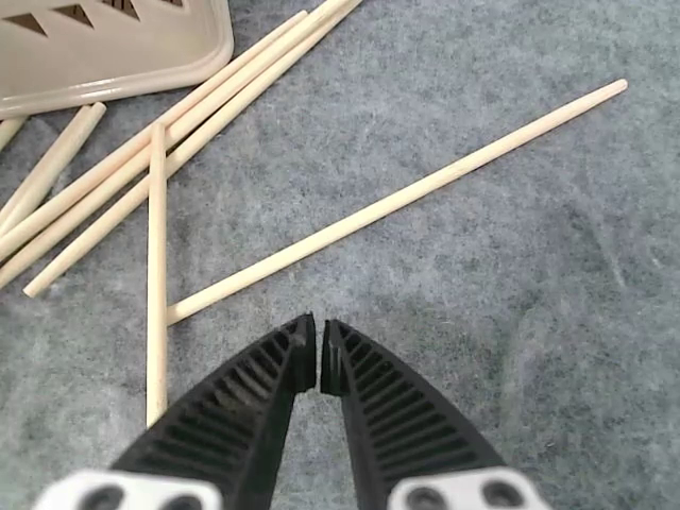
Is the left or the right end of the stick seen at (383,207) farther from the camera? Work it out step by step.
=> Ends: right (626,83); left (166,318)
Axis, left to right (right, down, forward): [0.88, -0.46, 0.13]
Result: Right.
